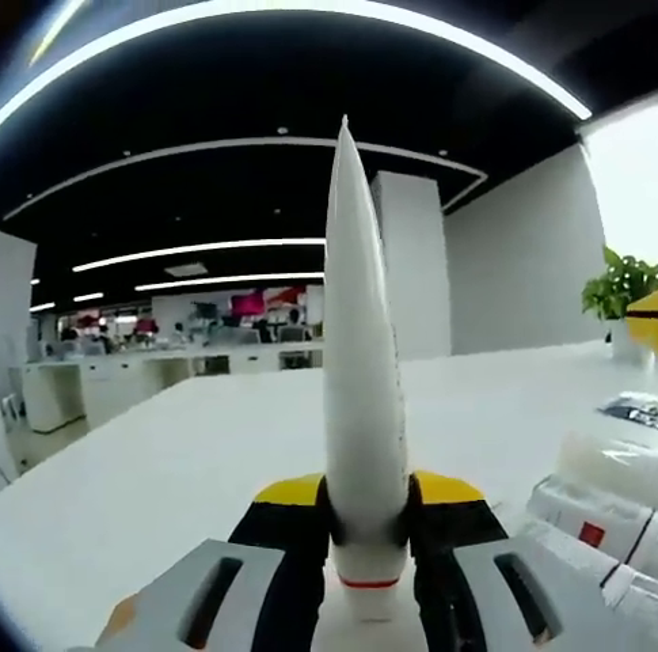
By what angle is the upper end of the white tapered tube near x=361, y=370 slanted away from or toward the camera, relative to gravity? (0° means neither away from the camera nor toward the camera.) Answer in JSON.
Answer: {"direction": "away", "degrees": 3}
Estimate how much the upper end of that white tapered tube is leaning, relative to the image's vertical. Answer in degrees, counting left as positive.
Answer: 4
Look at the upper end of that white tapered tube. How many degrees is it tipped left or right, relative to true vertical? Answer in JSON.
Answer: {"direction": "left", "degrees": 1}
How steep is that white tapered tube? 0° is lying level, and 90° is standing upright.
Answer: 87°
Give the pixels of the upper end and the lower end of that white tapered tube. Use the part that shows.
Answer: x=346, y=118 and x=377, y=619
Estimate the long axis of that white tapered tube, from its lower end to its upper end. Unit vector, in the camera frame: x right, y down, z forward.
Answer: (-0.06, -1.00, 0.07)
